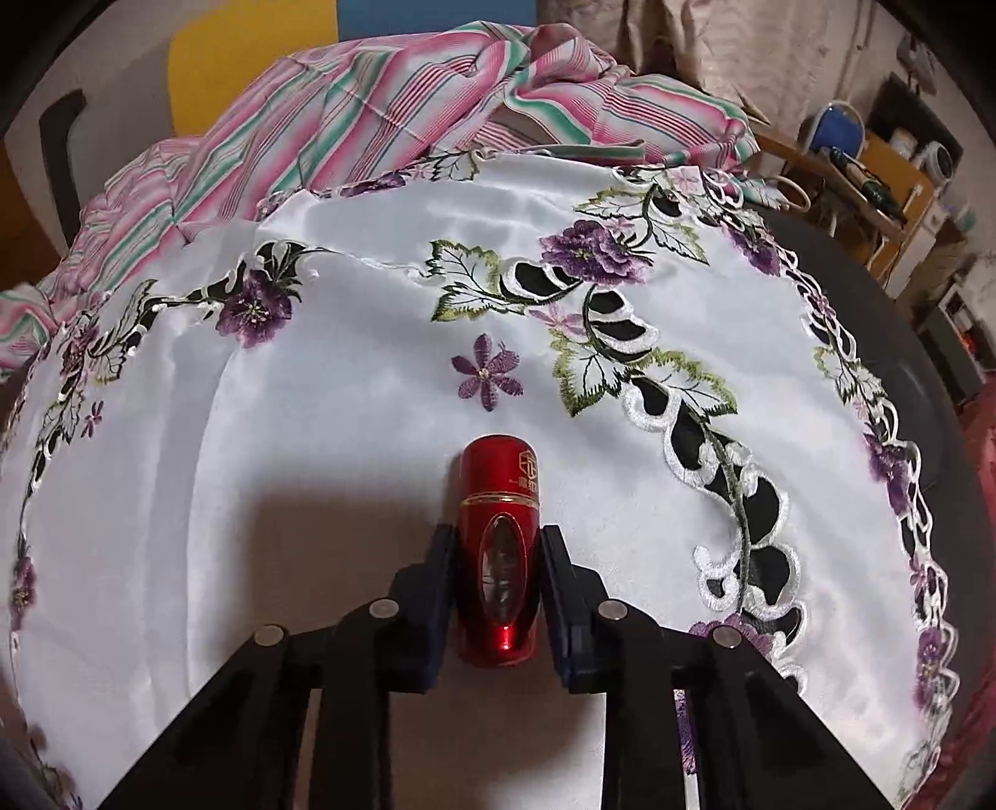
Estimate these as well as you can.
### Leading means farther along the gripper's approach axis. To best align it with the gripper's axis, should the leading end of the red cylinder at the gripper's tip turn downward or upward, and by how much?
Turn it down by 54°.

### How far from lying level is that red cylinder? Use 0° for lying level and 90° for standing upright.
6°.

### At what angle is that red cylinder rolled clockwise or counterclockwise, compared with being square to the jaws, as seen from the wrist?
CW by 1°.

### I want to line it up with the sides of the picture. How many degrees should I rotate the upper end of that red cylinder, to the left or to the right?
Turn it left by 1°.

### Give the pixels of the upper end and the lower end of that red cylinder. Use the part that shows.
(497, 435) and (495, 666)

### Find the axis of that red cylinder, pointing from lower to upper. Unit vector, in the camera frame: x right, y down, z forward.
x=0.01, y=-0.90, z=0.44

